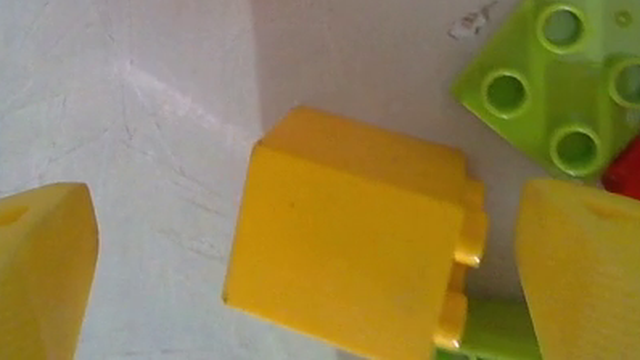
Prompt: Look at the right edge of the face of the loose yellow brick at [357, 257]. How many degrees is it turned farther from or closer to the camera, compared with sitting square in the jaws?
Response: 14° closer

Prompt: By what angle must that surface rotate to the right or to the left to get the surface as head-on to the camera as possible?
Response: turn it 10° right

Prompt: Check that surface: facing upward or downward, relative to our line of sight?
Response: down

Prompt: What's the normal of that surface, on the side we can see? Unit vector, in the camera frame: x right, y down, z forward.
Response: x=-0.21, y=0.27, z=-0.94

